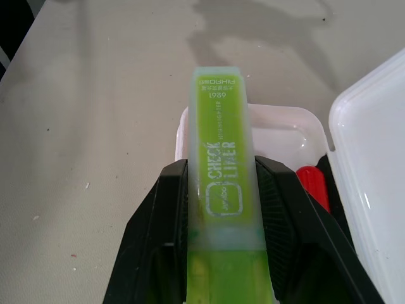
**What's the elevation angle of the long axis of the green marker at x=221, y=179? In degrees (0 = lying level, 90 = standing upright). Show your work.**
Ends: lower x=227, y=303; upper x=215, y=66
Axis, upper to lower (right, down, forward): x=0.01, y=0.88, z=-0.48
Up: x=0.10, y=-0.49, z=-0.86
Result: 1 degree

